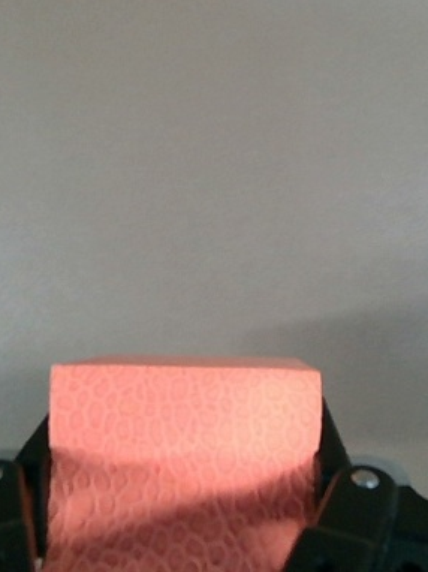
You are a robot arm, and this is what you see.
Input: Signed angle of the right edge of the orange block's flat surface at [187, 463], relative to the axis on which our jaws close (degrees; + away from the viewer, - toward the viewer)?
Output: 2
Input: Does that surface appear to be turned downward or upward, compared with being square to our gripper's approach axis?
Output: up
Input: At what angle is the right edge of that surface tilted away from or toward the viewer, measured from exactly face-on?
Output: toward by 2°
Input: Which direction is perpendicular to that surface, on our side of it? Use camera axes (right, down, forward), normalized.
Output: x=0.01, y=-0.09, z=-1.00
